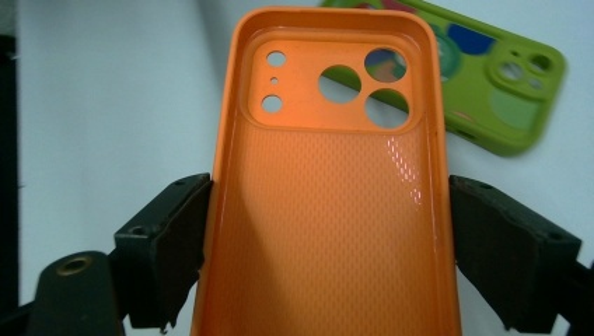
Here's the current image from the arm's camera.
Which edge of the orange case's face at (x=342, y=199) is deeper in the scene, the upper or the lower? upper
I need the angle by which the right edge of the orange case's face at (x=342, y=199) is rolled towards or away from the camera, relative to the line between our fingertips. 1° towards
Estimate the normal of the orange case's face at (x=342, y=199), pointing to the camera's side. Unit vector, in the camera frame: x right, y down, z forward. x=-0.01, y=-0.32, z=-0.95
